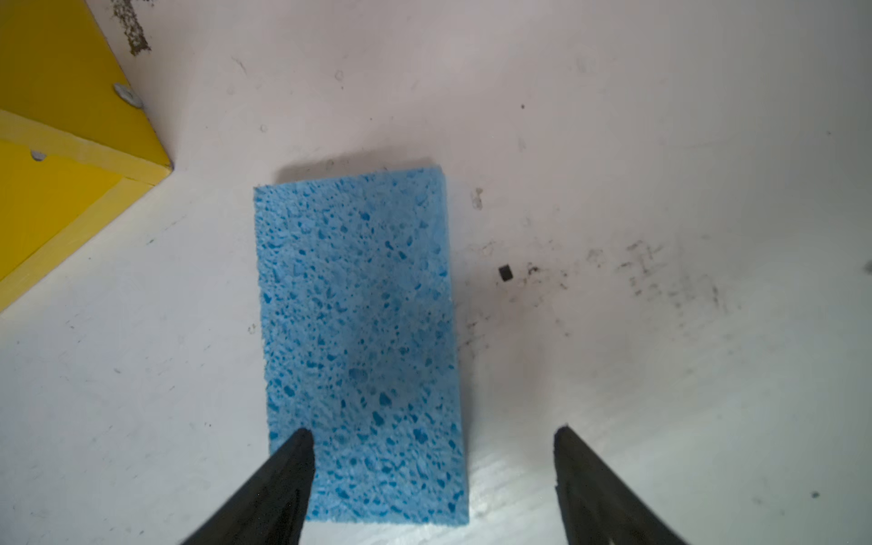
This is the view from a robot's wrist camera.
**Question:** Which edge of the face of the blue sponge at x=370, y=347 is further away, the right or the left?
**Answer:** the left edge

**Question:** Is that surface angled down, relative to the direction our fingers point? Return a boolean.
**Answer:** false

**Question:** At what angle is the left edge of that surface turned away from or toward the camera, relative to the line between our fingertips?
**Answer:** 7 deg away from the camera

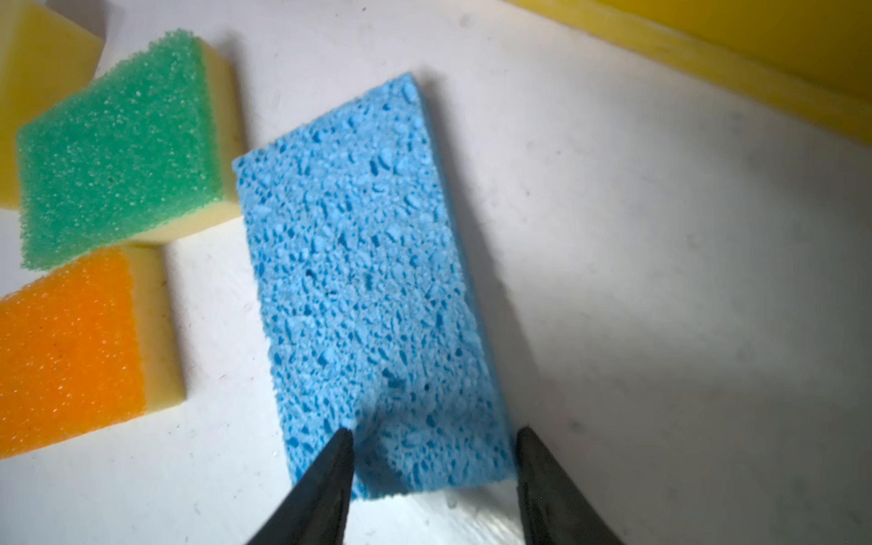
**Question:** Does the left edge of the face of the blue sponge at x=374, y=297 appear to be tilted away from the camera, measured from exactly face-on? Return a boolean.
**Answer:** true

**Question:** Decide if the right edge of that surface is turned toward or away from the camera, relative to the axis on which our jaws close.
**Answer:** toward the camera

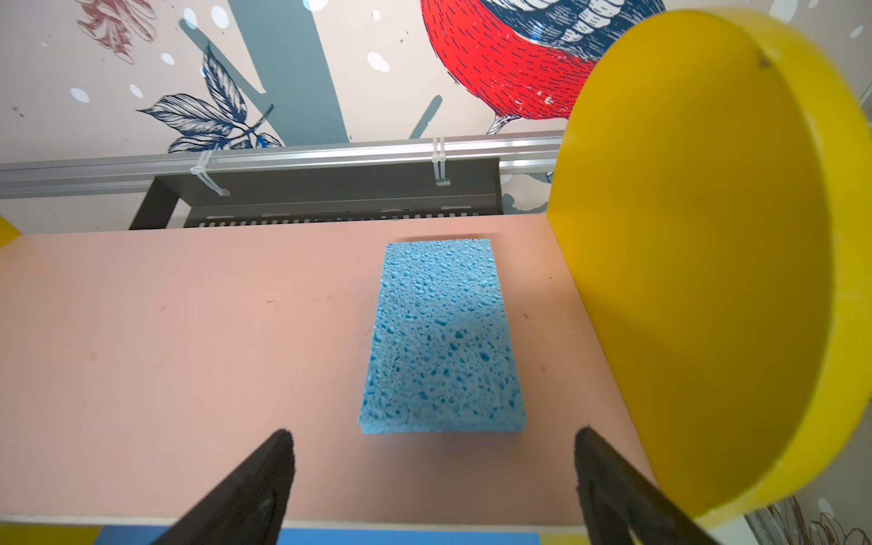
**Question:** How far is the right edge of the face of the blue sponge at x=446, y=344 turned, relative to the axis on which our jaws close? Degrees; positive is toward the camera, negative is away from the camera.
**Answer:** 3

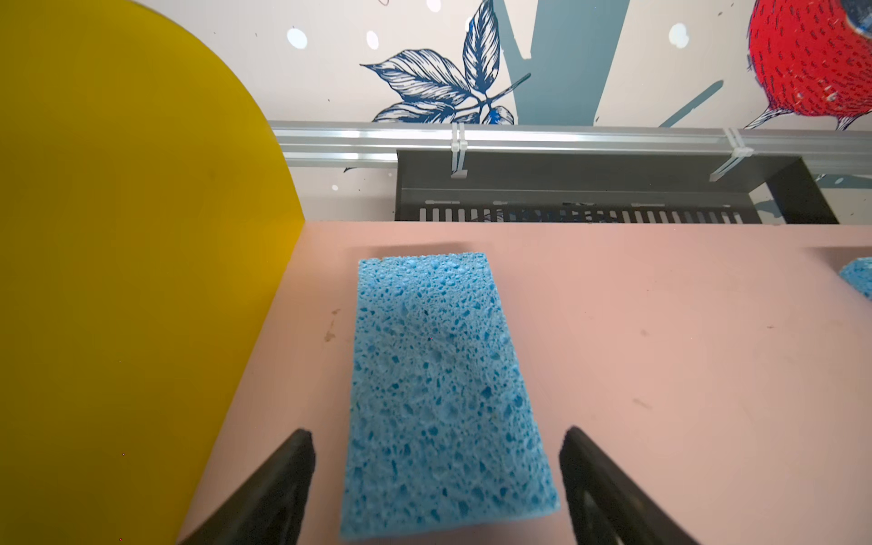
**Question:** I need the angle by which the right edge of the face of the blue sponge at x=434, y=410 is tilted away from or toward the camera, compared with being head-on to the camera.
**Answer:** 2 deg away from the camera

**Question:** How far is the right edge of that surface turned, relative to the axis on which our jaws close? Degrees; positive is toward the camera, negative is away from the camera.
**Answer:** -2

